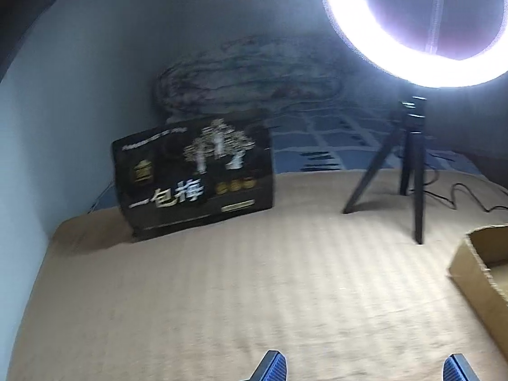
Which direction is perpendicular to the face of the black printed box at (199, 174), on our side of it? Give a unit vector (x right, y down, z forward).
x=0.13, y=0.21, z=-0.97
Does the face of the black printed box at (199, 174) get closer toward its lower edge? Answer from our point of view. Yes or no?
no
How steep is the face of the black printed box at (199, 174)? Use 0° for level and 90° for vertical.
75 degrees
